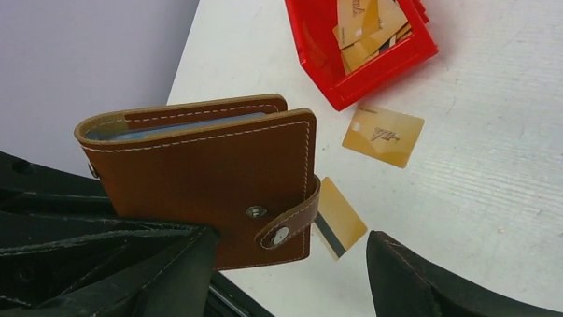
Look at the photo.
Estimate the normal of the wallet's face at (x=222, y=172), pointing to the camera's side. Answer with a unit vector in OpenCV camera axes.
[0.19, 0.69, -0.70]

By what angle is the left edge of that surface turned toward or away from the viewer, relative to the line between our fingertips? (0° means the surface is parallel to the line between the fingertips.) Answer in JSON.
{"direction": "toward", "degrees": 13}

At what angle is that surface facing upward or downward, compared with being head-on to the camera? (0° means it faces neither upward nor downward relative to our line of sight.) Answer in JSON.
{"direction": "down", "degrees": 46}

